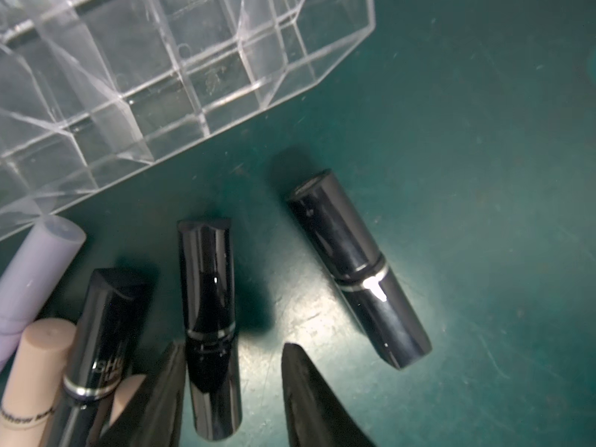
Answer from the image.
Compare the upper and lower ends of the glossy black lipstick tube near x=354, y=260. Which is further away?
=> the lower end
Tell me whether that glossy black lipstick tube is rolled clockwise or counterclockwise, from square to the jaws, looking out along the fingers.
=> counterclockwise
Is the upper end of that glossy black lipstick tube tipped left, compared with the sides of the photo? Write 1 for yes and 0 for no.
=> 1
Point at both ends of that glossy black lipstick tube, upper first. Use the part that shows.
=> x=308, y=179 and x=413, y=364
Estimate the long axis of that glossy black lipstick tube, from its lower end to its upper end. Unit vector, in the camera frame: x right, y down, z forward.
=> (-0.50, -0.84, -0.21)
